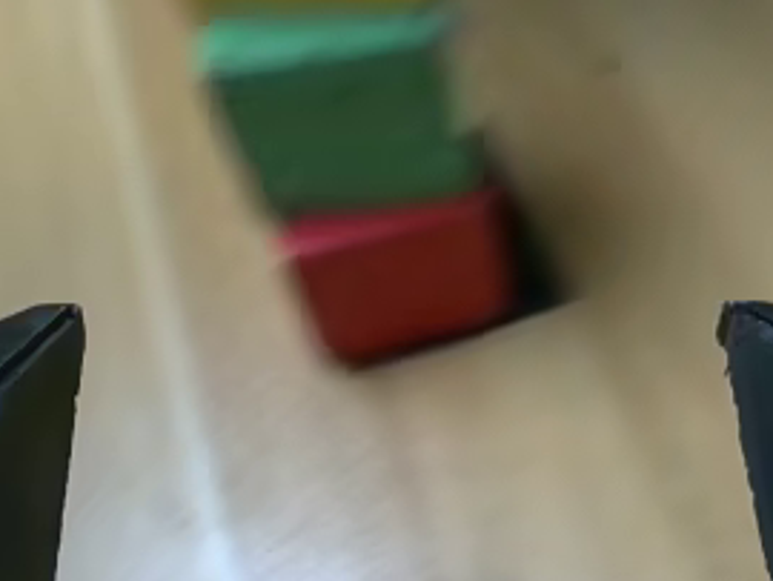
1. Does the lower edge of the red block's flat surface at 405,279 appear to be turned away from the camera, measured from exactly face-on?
yes
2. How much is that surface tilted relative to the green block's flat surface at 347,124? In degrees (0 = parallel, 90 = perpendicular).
7°
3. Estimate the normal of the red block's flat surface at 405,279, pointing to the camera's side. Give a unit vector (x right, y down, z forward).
[0.21, 0.75, -0.62]
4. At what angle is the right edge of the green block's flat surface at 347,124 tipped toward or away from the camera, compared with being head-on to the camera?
away by 6°
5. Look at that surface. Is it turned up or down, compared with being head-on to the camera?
down
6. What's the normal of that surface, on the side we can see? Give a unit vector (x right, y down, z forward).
[0.09, 0.78, -0.62]
